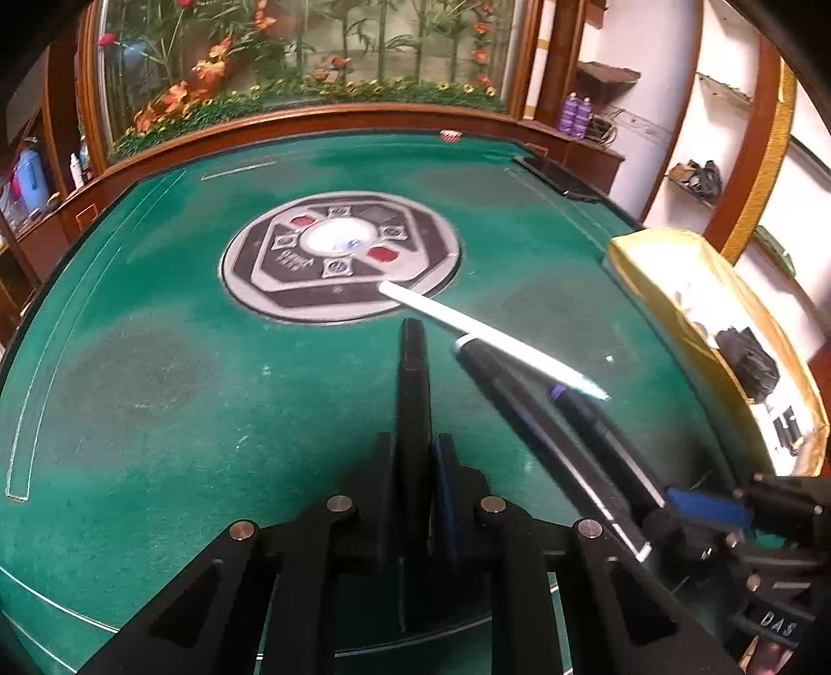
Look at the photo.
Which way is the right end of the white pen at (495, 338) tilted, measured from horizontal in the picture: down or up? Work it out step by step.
Ends: right (608, 398); left (378, 284)
Result: Down
